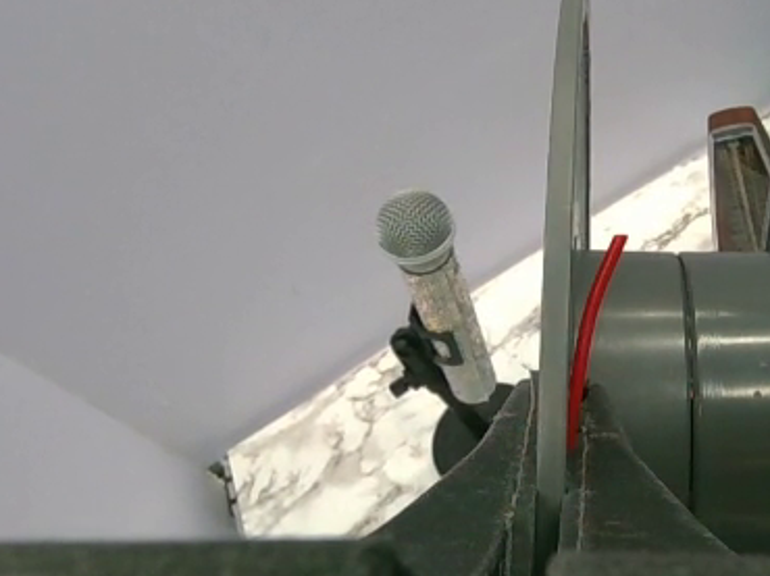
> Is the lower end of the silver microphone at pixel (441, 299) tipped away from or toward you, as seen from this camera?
Away
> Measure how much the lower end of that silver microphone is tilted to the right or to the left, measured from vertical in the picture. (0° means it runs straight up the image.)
21° right
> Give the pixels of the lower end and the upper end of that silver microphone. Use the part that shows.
(481, 403) and (401, 192)
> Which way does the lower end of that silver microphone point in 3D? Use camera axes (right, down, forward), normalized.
[0.27, 0.60, 0.75]
